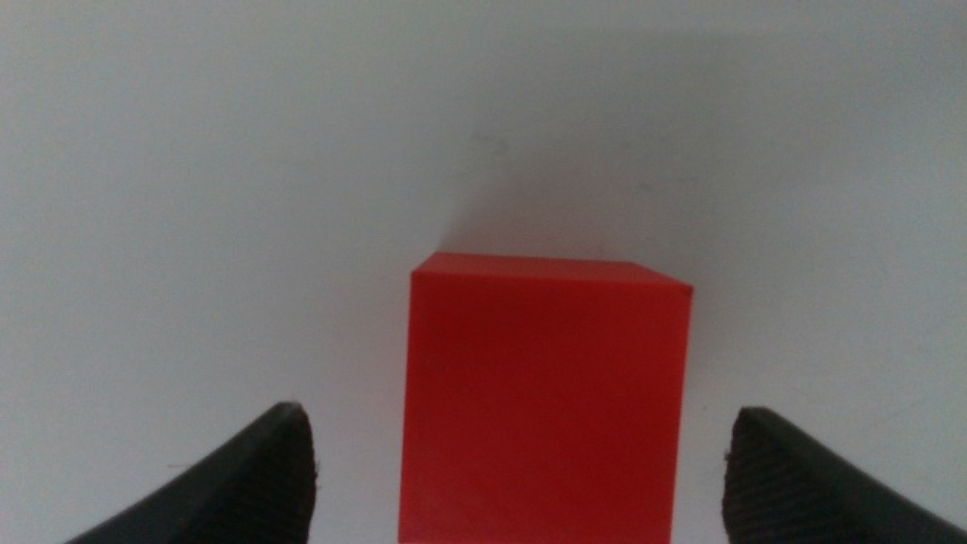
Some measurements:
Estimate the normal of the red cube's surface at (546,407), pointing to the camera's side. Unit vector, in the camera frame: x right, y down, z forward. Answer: (0.03, 0.09, -1.00)
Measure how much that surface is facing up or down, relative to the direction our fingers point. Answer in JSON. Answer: {"direction": "up", "degrees": 15}
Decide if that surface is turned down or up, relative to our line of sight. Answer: Down.
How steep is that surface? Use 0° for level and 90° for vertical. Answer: 2°.
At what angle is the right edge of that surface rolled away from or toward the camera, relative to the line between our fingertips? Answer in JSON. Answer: {"direction": "away", "degrees": 2}
